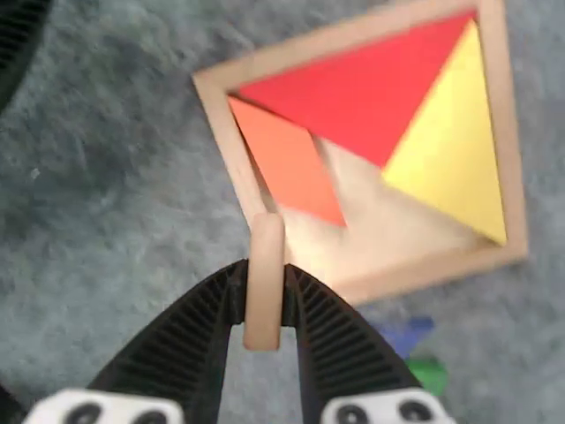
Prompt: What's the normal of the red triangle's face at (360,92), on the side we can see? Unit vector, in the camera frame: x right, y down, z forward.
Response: (0.02, 0.34, -0.94)

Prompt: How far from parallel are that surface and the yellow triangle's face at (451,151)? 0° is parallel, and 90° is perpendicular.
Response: 2 degrees

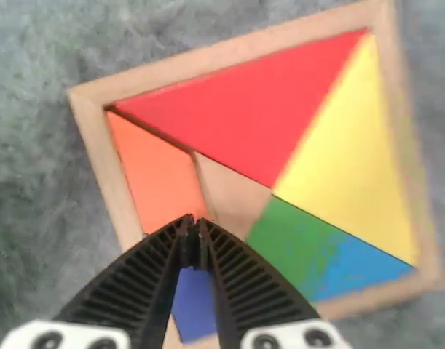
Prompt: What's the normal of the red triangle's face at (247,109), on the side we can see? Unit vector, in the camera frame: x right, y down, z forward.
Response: (0.05, 0.11, -0.99)

